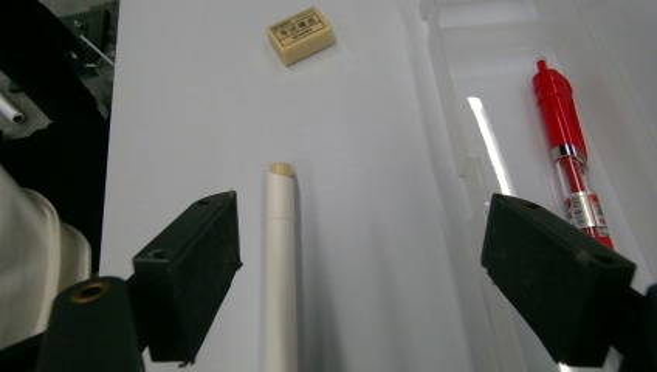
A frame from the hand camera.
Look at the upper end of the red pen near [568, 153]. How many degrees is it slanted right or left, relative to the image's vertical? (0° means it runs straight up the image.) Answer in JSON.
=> {"direction": "left", "degrees": 15}
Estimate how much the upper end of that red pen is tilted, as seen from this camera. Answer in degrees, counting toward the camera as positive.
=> -26
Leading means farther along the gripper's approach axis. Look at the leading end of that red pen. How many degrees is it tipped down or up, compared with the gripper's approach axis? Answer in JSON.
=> {"direction": "up", "degrees": 50}
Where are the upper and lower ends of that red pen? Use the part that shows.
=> [542, 59] and [595, 250]
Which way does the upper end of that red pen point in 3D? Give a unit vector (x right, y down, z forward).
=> [0.04, -0.92, 0.39]
